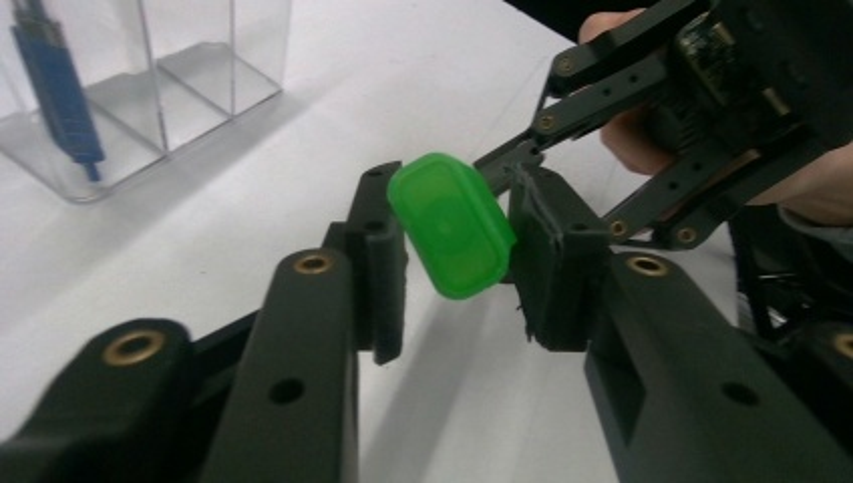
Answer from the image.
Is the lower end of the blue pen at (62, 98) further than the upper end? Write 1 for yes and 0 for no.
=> 1
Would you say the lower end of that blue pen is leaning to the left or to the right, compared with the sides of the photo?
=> to the right
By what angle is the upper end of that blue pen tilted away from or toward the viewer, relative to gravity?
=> toward the viewer by 5 degrees
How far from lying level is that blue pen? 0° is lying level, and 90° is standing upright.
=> 85 degrees
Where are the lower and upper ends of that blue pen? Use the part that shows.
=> (93, 182) and (23, 0)
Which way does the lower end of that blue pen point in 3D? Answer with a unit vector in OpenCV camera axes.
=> x=-0.37, y=0.50, z=0.78
